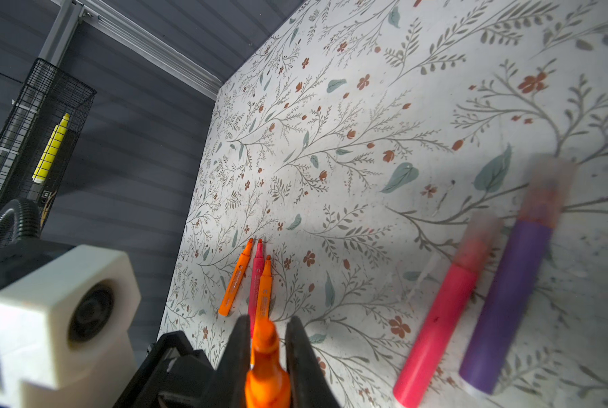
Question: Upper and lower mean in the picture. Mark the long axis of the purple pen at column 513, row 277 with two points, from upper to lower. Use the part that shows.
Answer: column 551, row 157 and column 476, row 396

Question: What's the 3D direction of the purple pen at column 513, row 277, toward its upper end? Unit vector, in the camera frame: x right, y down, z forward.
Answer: (0.34, -0.94, 0.07)

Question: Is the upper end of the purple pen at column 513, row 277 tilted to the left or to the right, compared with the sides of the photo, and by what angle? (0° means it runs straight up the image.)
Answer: 17° right.

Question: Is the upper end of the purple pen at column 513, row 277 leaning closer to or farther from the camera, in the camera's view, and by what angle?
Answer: 5° farther.

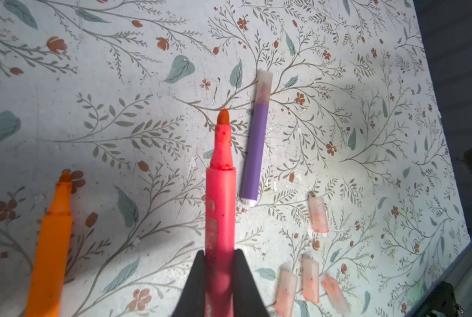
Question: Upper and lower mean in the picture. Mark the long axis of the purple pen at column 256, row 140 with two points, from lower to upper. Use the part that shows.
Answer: column 247, row 205 and column 266, row 70

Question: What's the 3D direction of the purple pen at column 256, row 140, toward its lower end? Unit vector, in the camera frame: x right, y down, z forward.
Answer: (-0.16, 0.97, -0.19)

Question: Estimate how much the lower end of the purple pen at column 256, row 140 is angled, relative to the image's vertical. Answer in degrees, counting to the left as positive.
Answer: 8

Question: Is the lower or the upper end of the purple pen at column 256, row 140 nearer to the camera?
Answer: Lower.

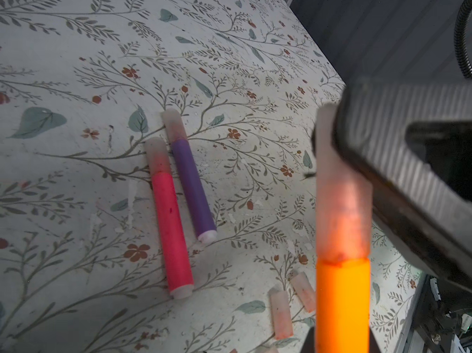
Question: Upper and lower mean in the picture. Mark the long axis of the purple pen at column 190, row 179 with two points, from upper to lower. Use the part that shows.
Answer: column 168, row 108 and column 209, row 243

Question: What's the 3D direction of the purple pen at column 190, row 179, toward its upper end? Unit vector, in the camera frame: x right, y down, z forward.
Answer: (-0.28, -0.82, 0.50)

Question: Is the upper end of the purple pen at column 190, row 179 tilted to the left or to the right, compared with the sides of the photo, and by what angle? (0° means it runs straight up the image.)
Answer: 17° left.

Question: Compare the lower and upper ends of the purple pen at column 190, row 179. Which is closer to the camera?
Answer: Lower.

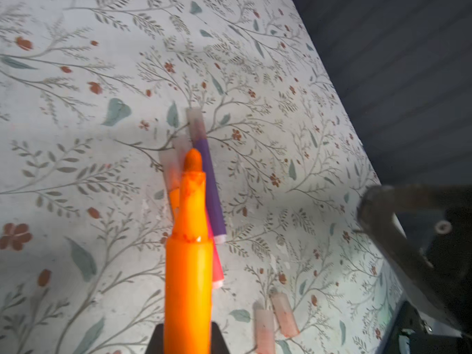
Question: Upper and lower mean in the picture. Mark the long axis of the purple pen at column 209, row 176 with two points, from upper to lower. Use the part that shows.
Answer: column 194, row 107 and column 223, row 243

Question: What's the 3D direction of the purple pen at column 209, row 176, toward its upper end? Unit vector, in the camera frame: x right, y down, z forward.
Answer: (-0.24, -0.91, 0.33)

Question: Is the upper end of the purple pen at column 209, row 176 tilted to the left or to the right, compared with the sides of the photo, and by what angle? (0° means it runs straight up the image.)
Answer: 12° left.

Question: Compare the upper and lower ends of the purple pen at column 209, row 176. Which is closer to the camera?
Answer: Lower.

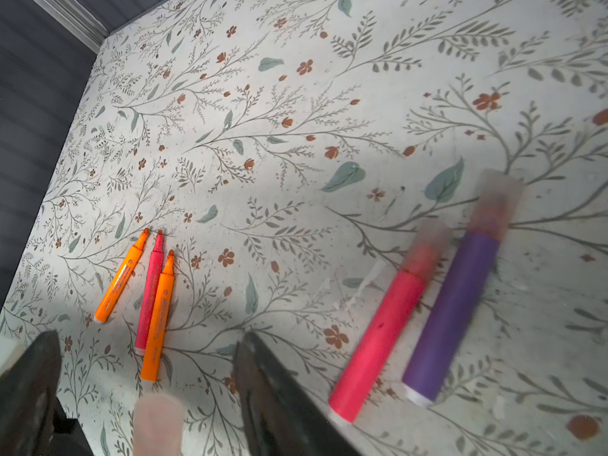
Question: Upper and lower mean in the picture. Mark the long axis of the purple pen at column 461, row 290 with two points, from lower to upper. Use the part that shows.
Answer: column 413, row 402 and column 511, row 174

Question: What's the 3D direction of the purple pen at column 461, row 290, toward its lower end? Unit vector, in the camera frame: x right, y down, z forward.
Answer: (-0.44, 0.89, -0.16)

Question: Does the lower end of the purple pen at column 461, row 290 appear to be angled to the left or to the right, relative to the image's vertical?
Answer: Left.

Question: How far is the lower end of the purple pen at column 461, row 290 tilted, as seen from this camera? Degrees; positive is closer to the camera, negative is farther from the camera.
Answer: 11

